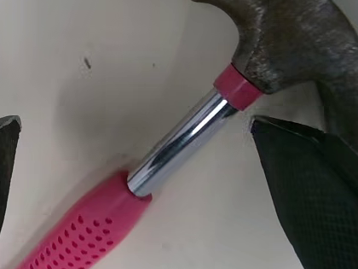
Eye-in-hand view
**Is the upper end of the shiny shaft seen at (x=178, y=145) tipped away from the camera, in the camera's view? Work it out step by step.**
Ends: upper (x=224, y=98); lower (x=132, y=192)
Axis, lower to upper (right, down, forward): [0.63, -0.67, -0.39]
Result: no

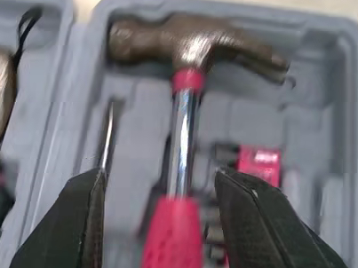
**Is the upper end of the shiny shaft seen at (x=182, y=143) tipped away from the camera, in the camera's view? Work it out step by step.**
Ends: upper (x=185, y=88); lower (x=178, y=197)
Axis, lower to upper (right, down, forward): [0.07, -0.97, 0.24]
Result: yes

